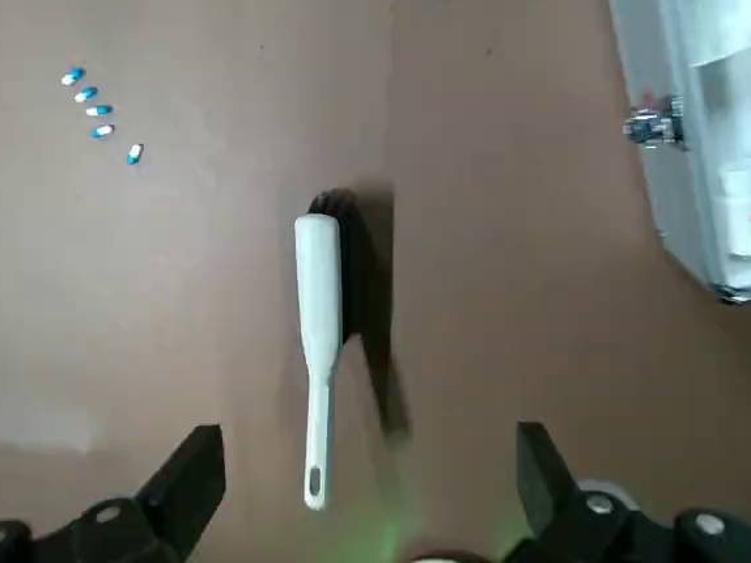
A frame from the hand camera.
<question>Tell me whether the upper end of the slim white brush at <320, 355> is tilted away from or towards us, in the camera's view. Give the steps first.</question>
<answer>Ends: upper <320, 215>; lower <320, 509>
Axis, lower to upper (right, down, forward): (0.02, -0.97, -0.24)
Result: towards us</answer>
